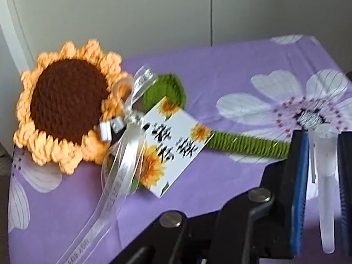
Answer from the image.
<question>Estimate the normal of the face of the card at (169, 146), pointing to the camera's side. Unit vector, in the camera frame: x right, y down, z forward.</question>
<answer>(-0.10, -0.50, -0.86)</answer>
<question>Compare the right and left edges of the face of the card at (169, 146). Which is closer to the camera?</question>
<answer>right</answer>
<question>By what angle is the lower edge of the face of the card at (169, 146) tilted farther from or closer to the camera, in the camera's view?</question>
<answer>27 degrees closer</answer>
